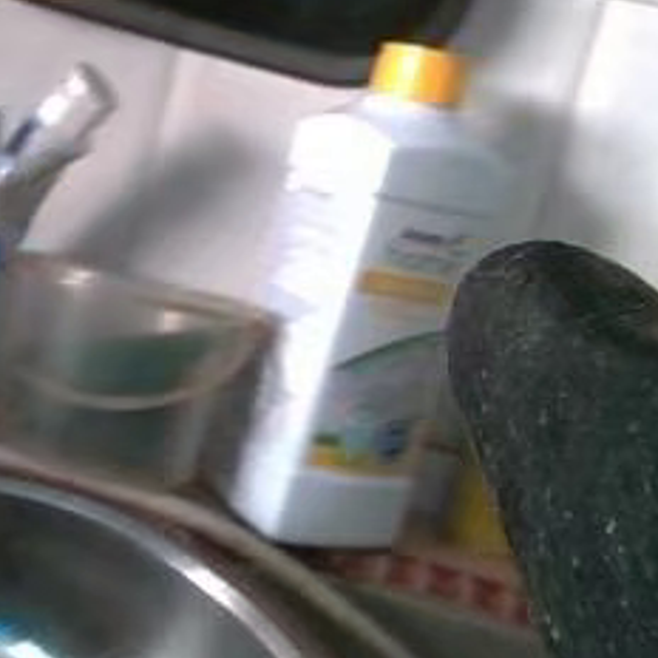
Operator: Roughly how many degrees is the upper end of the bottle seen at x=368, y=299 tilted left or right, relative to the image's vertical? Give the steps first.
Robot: Ends: upper x=424, y=47; lower x=311, y=551
Result: 13° right
